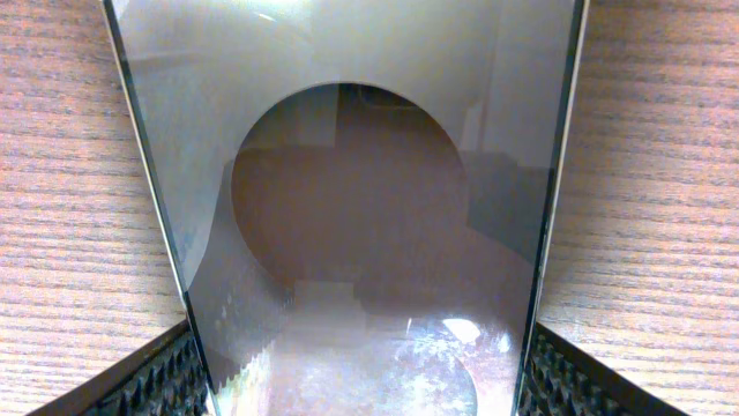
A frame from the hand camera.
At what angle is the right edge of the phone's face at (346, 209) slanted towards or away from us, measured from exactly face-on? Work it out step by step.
Normal (right, down, forward): (-0.01, 0.35, -0.94)
Result: 4° towards
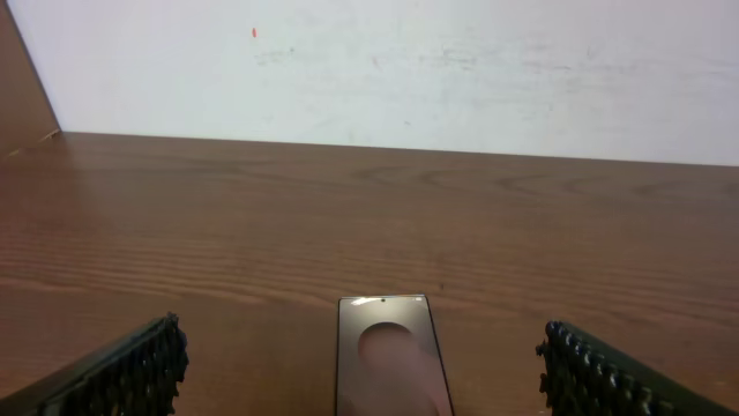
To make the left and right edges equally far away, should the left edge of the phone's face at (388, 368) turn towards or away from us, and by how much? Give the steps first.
Normal (right, down, forward): (0.03, -0.84, -0.53)
Result: Turn it 4° away from us
